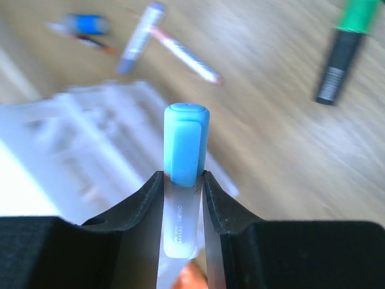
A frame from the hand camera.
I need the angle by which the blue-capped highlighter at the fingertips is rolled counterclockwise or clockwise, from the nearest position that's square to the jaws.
Clockwise by 4°.
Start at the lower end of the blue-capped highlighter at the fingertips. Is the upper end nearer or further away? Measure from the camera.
Nearer.
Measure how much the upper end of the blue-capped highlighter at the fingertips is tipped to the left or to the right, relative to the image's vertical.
To the right by 3°.
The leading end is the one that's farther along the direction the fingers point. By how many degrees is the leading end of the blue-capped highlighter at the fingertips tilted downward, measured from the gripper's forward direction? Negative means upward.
-65
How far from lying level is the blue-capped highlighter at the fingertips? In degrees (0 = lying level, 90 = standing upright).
1°.
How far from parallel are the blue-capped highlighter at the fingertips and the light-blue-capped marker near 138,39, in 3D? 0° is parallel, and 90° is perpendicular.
37°.
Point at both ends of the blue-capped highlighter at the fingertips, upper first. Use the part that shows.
186,103 and 178,257
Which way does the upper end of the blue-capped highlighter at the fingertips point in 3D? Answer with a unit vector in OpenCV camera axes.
[0.06, -0.91, -0.41]
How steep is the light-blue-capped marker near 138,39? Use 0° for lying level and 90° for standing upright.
0°.
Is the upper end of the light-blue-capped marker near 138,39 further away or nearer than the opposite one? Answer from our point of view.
Nearer.
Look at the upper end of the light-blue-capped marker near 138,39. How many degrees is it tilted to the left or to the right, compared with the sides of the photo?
To the right by 29°.
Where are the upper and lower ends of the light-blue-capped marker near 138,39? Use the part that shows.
159,2 and 119,74
